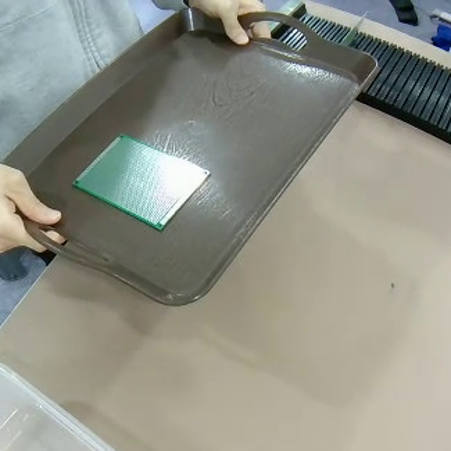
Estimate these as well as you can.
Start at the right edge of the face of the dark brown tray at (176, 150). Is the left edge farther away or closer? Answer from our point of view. Farther away
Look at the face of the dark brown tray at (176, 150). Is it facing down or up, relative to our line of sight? Up
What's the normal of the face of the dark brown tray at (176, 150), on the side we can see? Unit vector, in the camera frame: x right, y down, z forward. [-0.10, -0.58, -0.81]
